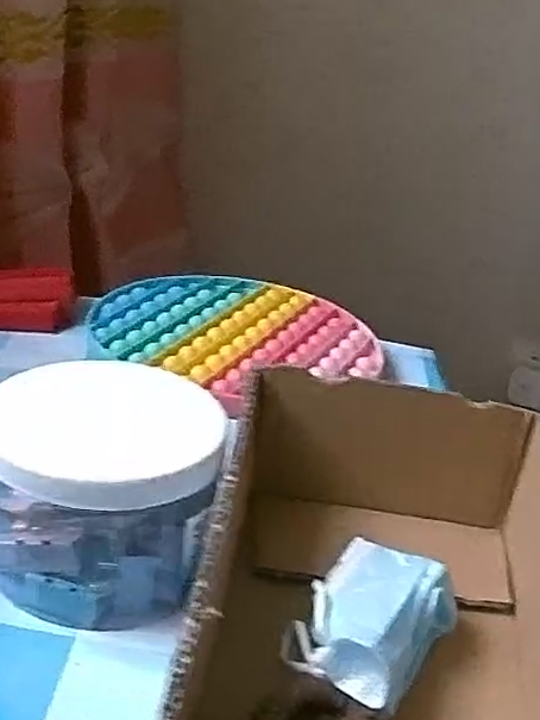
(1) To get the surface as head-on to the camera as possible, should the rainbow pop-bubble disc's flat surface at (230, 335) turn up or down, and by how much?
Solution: Turn it 66 deg down
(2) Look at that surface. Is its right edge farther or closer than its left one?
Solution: Farther
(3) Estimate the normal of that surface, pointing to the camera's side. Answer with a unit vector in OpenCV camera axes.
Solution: (0.15, -0.89, -0.42)
